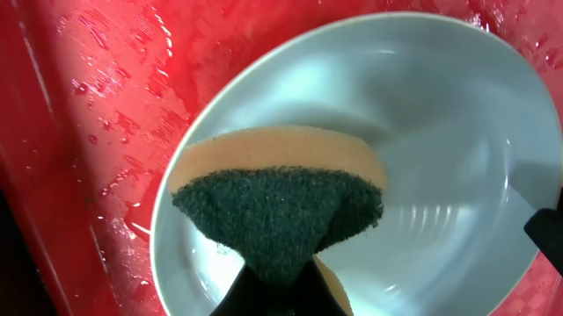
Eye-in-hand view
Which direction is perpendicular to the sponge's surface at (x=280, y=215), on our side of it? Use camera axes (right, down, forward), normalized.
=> x=0.02, y=0.12, z=-0.99
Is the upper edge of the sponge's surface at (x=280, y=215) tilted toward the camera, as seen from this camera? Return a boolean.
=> true
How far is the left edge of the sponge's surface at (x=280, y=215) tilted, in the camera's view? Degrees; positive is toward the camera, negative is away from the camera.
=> 1
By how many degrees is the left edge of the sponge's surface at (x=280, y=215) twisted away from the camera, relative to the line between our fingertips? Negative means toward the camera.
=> -1
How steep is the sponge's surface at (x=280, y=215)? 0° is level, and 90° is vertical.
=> 16°
